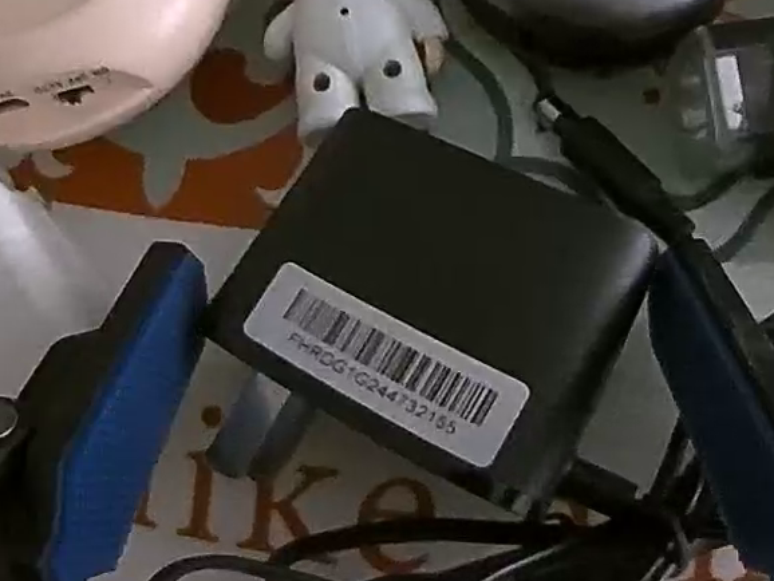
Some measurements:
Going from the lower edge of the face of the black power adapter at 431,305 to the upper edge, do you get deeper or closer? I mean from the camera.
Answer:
Deeper
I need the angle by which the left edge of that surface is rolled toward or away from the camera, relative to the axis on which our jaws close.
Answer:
Away from the camera by 7°
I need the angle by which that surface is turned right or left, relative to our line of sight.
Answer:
Left by 6°
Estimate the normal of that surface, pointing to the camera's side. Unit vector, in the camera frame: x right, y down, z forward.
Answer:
[-0.15, -0.28, -0.95]
